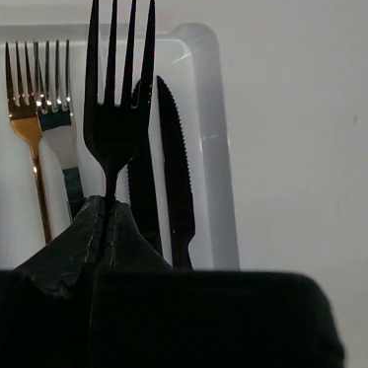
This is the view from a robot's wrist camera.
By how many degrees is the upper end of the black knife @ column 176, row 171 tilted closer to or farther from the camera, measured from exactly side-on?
5° closer to the camera
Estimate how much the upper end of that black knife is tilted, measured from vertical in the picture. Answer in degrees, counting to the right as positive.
-6
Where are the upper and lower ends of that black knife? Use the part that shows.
column 165, row 75 and column 186, row 269
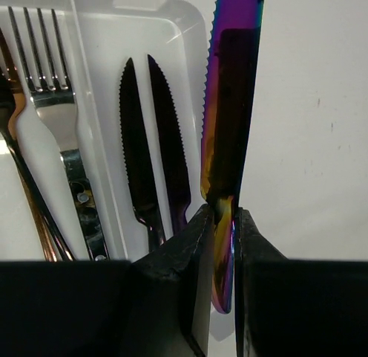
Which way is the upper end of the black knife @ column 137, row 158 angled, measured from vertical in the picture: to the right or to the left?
to the left
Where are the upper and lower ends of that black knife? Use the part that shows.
column 121, row 58 and column 153, row 250
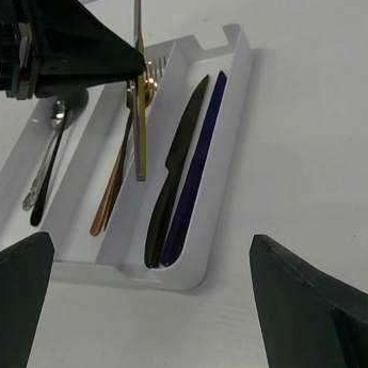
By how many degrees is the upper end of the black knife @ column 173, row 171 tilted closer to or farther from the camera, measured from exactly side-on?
34° farther from the camera
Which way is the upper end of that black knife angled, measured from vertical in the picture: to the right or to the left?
to the right
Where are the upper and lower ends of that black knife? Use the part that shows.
column 201, row 74 and column 146, row 267
